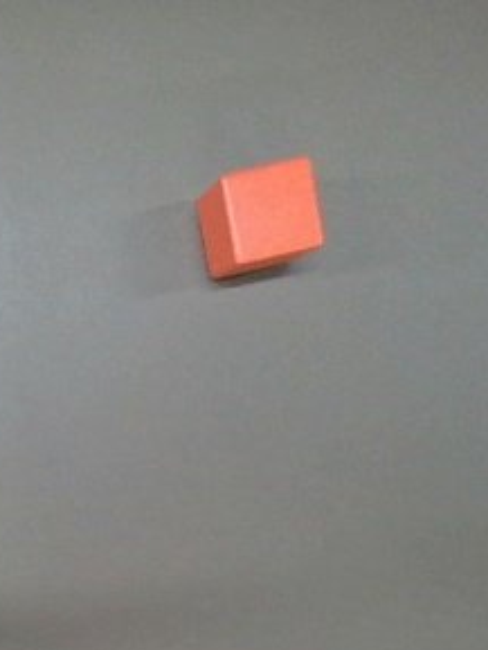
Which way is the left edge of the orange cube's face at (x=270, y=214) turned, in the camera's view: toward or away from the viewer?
toward the viewer
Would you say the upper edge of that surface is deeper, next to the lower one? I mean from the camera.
yes
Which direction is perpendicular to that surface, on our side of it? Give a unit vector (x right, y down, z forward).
[0.29, -0.09, -0.95]
